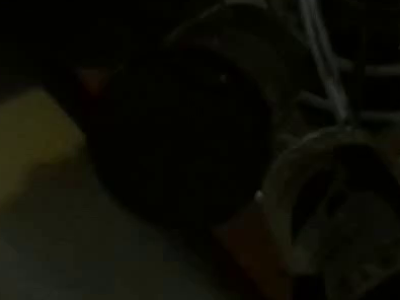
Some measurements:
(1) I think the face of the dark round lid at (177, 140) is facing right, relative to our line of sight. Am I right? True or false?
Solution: false
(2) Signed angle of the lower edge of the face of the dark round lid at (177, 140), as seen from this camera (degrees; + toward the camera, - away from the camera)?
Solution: -20
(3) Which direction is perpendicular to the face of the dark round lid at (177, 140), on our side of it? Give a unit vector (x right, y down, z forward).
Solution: [-0.23, 0.34, -0.91]
